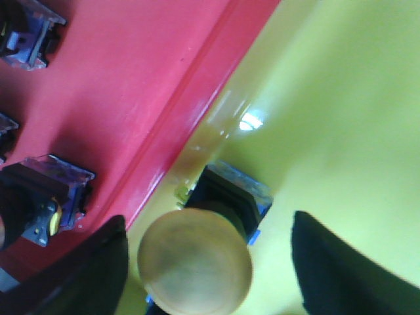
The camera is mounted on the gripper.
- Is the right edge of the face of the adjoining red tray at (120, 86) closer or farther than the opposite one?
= closer
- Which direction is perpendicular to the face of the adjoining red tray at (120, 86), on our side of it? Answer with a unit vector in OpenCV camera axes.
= [-0.22, 0.21, -0.95]
